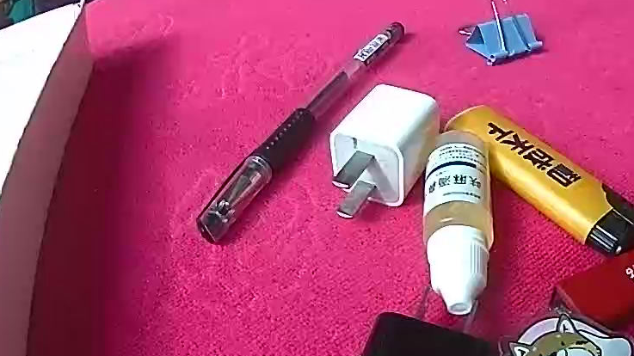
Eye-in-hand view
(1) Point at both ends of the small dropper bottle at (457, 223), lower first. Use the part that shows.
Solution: (462, 315) and (454, 131)
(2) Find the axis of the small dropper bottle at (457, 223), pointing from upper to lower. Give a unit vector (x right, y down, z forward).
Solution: [-0.10, 0.81, -0.57]
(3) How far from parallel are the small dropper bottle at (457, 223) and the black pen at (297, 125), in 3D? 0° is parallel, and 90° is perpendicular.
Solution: 25 degrees
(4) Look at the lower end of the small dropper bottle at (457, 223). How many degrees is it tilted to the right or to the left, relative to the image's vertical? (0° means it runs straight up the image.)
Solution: 2 degrees to the right
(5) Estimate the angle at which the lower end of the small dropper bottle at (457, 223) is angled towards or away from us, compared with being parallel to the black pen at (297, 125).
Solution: 11 degrees away from us
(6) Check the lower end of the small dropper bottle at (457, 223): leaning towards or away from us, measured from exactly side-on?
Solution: towards us
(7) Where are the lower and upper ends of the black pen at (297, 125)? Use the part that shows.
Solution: (204, 237) and (400, 23)
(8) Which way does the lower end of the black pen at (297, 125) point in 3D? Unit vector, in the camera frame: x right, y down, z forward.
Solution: [-0.48, 0.62, -0.62]
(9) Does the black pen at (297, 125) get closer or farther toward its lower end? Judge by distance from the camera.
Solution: closer
